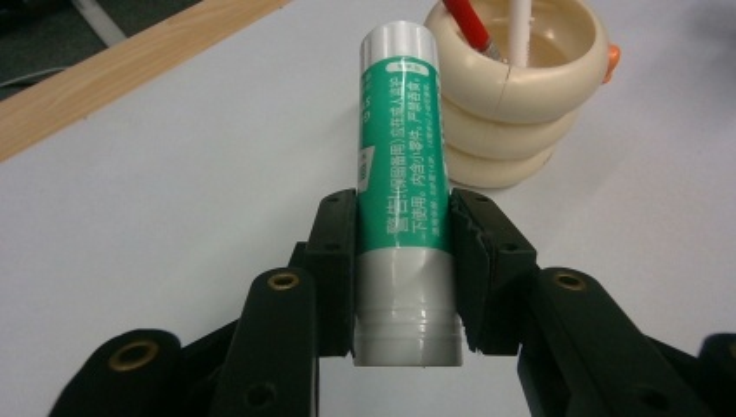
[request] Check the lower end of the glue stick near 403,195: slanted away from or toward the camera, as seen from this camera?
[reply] toward
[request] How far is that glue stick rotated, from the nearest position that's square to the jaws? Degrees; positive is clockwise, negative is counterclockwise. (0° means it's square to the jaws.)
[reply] -1
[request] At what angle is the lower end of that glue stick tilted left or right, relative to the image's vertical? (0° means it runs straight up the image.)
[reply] right by 3 degrees
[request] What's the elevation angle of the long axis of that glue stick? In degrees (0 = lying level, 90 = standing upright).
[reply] 4 degrees
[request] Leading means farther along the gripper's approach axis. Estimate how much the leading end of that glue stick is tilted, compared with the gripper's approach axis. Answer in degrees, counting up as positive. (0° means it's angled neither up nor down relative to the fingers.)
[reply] 46
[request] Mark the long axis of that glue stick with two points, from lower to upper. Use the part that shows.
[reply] 412,366 and 394,21
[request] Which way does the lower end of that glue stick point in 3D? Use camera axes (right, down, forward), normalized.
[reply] x=0.01, y=0.90, z=-0.43
